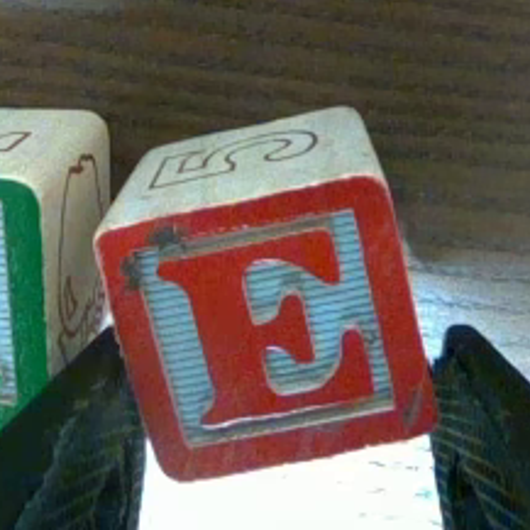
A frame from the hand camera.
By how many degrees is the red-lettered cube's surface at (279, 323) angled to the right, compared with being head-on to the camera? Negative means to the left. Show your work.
Normal (right, down, forward): (-0.02, 0.32, -0.95)
Result: 0
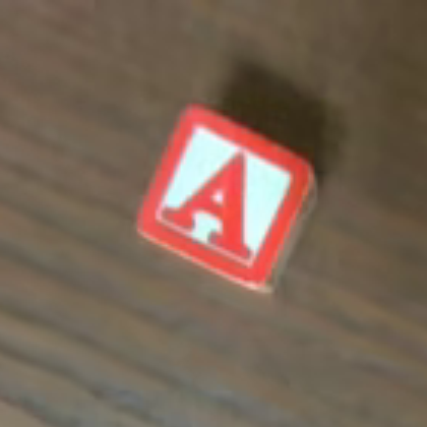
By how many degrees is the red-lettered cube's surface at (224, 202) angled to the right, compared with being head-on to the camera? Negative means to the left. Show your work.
Normal (right, down, forward): (-0.13, -0.11, -0.99)
Result: -7
